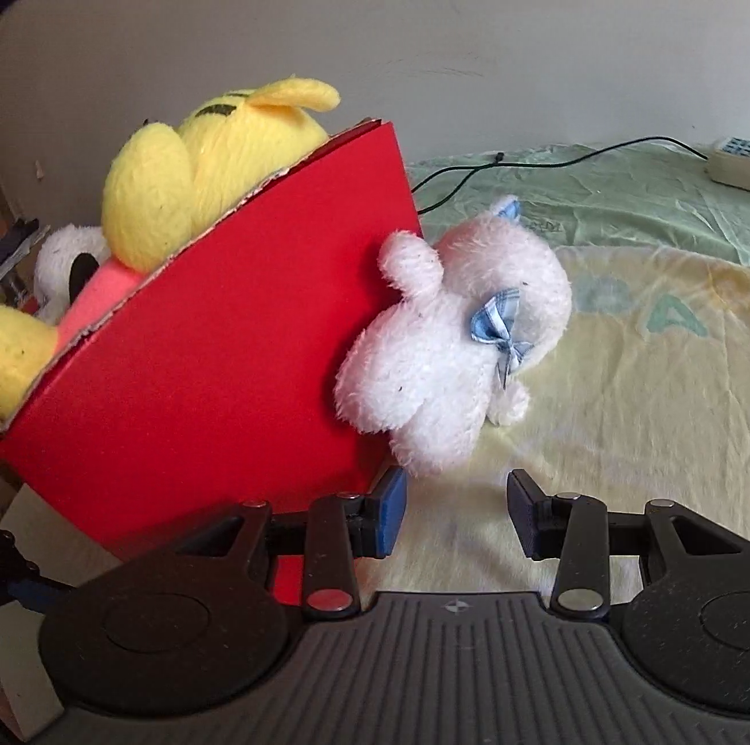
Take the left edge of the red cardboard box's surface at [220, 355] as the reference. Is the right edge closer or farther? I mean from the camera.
Farther
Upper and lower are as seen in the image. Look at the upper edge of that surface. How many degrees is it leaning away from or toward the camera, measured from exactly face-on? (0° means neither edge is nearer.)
Toward the camera by 5 degrees
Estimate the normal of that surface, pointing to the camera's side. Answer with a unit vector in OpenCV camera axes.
x=0.83, y=0.09, z=-0.56
